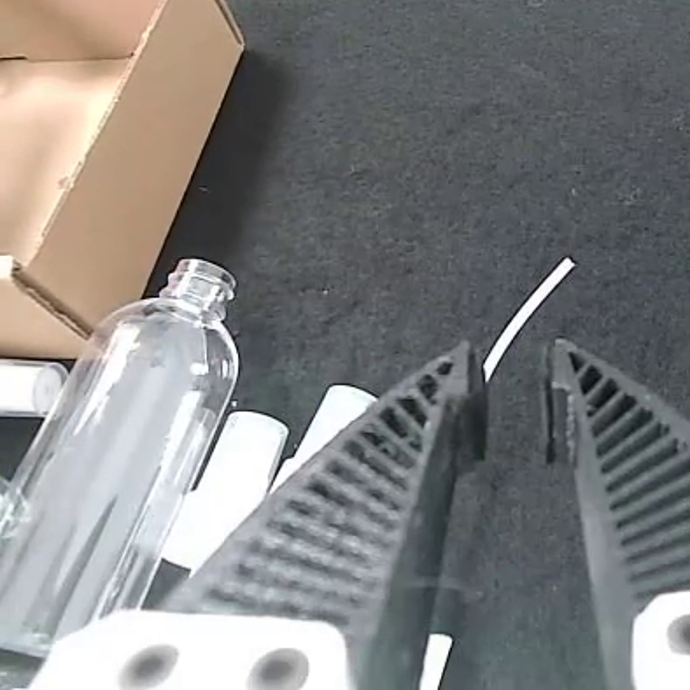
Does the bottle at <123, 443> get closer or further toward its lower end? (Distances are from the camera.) closer
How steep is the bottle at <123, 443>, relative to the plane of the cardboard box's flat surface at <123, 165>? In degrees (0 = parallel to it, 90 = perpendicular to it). 2 deg
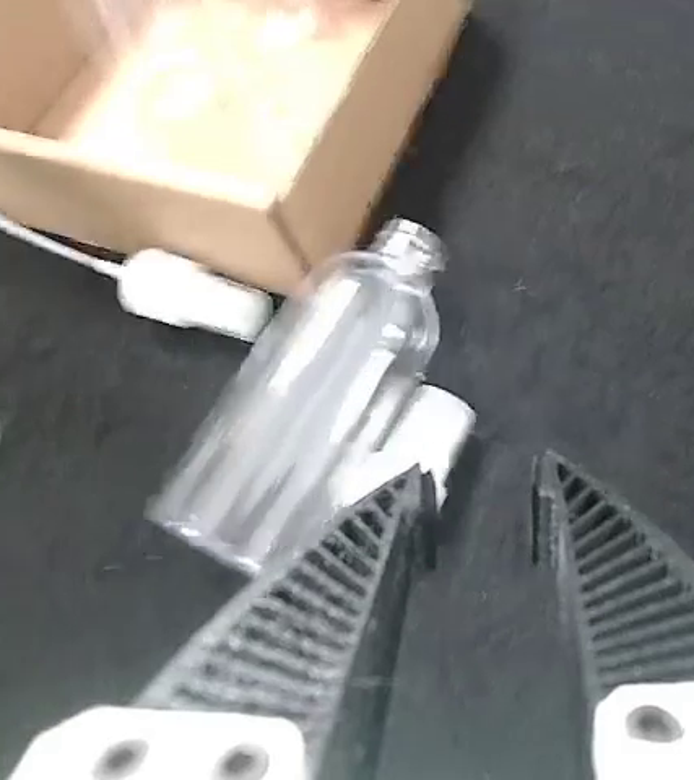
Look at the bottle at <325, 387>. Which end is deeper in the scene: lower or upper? upper
